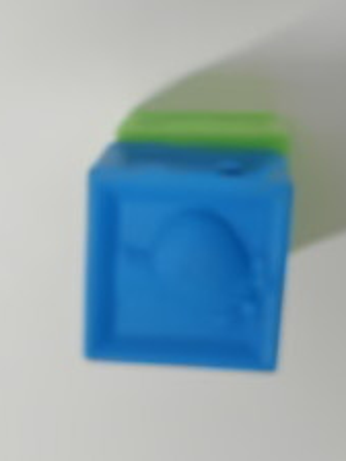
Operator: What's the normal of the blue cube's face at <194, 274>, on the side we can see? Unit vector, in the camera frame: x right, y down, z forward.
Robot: (-0.06, 0.21, -0.98)
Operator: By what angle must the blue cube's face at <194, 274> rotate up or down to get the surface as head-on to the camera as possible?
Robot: Turn it up by 14 degrees.
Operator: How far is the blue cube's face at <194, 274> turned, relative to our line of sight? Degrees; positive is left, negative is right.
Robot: 3
